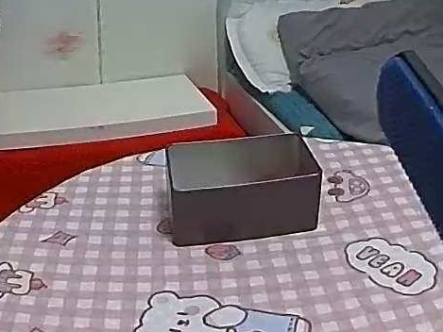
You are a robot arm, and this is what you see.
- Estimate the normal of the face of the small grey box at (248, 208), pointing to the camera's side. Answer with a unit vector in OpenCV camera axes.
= x=0.16, y=0.48, z=-0.86
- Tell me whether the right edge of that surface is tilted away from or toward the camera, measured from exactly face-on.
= Away.
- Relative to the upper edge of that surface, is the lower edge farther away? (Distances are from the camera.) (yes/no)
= Yes.
